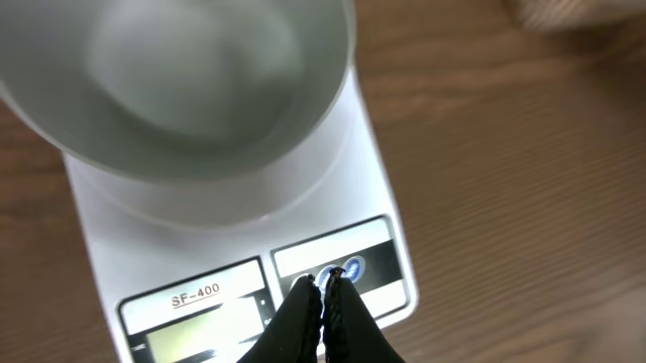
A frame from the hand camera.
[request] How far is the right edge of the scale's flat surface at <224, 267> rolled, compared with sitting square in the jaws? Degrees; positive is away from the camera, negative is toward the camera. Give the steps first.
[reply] Normal (right, down, forward): (0.24, -0.05, -0.97)
Line between the fingertips: (1.00, 0.01, -0.01)
Result: 14
